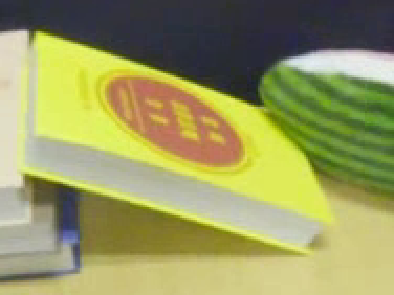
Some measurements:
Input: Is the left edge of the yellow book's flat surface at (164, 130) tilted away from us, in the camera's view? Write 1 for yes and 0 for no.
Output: 0
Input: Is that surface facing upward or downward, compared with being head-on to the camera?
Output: Up.
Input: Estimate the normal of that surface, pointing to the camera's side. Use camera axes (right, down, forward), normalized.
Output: x=0.50, y=-0.74, z=-0.44
